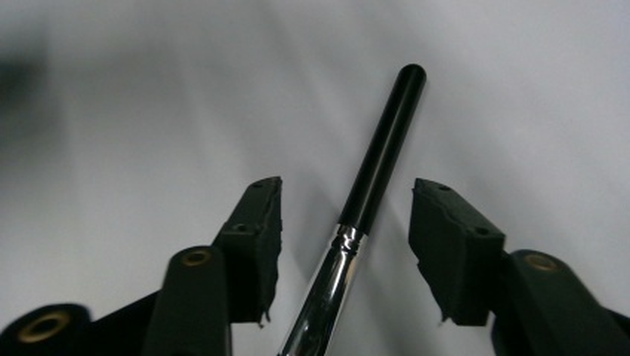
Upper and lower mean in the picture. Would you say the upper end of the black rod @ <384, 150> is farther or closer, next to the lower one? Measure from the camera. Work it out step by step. Ends: upper <416, 64>; lower <354, 229>
Axis, lower to upper (right, down, forward): [0.39, -0.88, 0.28]
Result: farther
